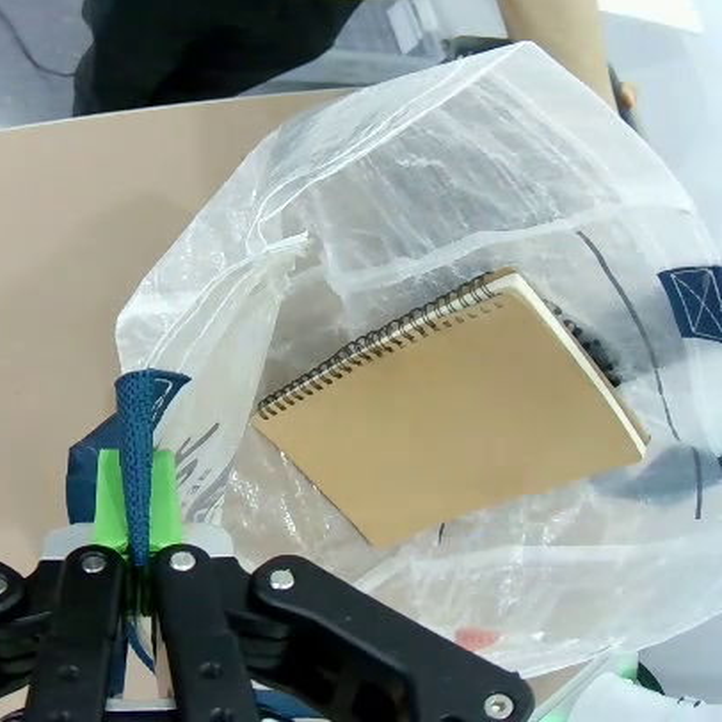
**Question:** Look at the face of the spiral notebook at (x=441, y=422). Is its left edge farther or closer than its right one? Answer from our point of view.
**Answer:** farther

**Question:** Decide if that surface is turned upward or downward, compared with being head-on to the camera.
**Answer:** down

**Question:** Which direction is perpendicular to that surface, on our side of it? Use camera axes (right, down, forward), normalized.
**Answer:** [-0.35, 0.67, -0.65]

